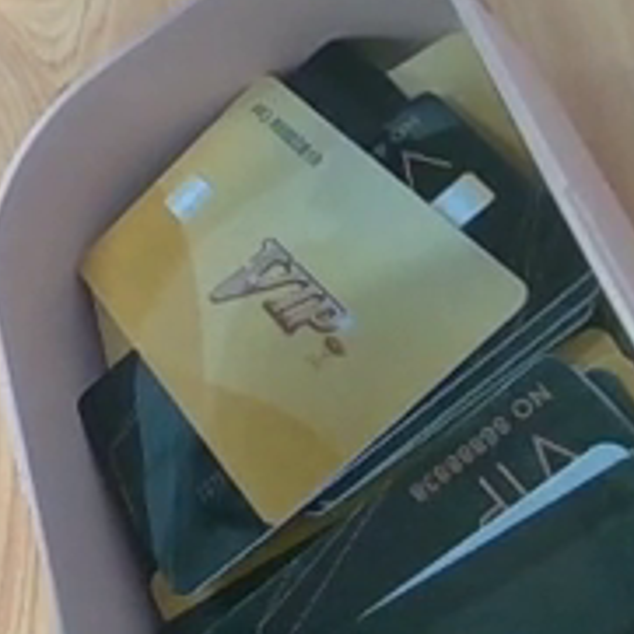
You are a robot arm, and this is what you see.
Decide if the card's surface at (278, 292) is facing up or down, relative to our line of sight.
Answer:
up
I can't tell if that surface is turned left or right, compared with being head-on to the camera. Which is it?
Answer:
left
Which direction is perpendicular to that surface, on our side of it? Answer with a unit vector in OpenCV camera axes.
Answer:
x=-0.51, y=-0.47, z=-0.72
